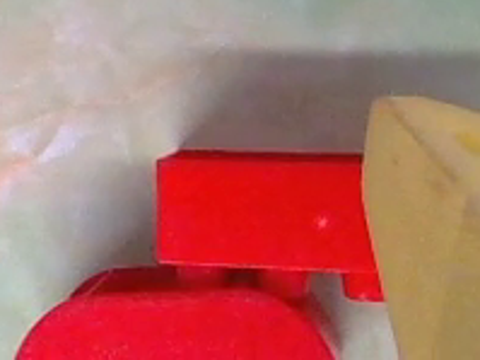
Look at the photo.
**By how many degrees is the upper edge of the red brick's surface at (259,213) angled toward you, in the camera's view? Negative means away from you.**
6

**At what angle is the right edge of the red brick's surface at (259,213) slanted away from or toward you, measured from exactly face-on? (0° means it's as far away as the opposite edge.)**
3 degrees toward me

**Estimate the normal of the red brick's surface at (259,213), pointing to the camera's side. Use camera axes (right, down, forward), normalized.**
[-0.07, 0.07, -0.99]

